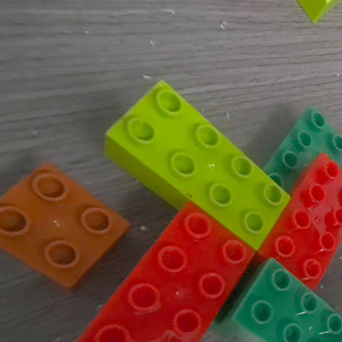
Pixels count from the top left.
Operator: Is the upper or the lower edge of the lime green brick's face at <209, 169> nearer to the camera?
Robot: lower
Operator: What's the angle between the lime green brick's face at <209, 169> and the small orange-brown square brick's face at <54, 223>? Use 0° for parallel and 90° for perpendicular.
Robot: 6 degrees
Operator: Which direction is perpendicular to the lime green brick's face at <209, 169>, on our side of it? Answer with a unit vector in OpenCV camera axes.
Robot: (0.10, -0.35, -0.93)
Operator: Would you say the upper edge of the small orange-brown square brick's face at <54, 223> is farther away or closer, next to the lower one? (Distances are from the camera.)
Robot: farther away
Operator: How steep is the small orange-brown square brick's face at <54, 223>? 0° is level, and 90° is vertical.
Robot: 2 degrees
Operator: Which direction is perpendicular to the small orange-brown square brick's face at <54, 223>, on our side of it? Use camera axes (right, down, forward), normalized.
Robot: (0.21, -0.35, -0.91)
